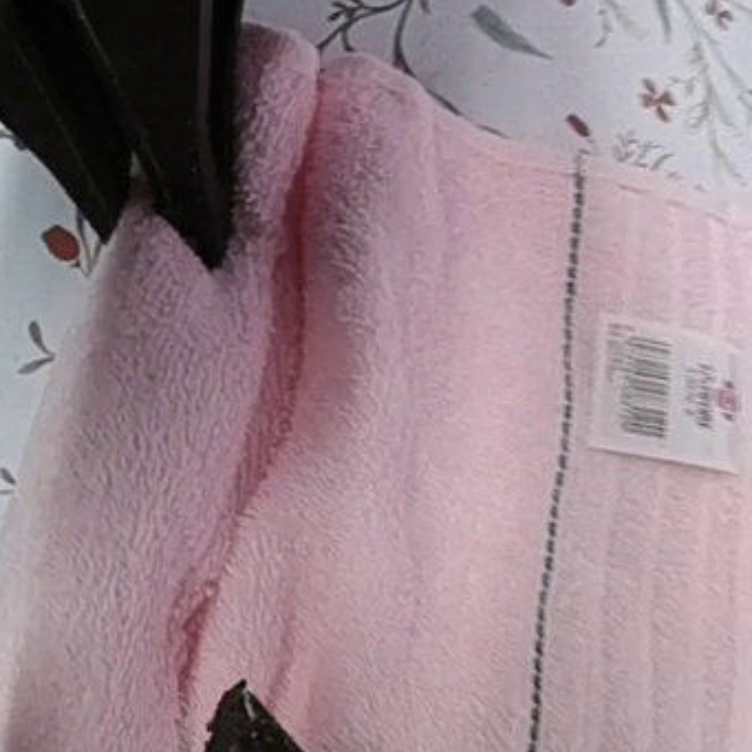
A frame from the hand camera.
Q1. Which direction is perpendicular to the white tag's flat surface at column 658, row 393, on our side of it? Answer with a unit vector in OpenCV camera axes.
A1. x=0.23, y=-0.24, z=-0.94

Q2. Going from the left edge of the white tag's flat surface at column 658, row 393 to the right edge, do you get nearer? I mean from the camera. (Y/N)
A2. N

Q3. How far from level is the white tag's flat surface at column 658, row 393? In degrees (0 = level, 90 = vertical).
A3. 3°.

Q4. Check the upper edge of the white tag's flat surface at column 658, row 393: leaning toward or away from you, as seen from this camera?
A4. Away.

